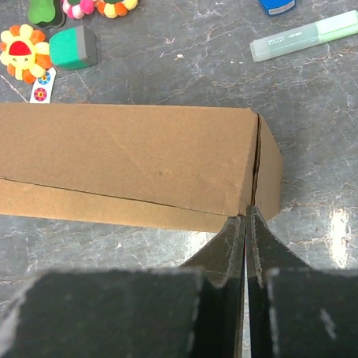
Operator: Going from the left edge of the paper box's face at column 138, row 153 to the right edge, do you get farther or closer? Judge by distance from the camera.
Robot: closer
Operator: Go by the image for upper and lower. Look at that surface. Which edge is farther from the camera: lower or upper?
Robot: the upper edge
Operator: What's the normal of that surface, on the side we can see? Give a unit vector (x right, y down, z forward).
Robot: x=-0.33, y=-0.39, z=-0.86
